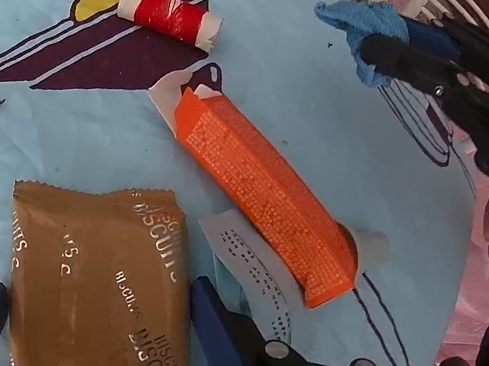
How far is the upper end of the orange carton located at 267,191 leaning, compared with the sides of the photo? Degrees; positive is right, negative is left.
-40
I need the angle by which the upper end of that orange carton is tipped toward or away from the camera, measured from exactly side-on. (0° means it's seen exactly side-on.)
0 deg
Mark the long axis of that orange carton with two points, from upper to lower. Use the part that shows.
177,96 and 344,294
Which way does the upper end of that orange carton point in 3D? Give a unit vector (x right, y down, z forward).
[-0.67, -0.74, 0.07]
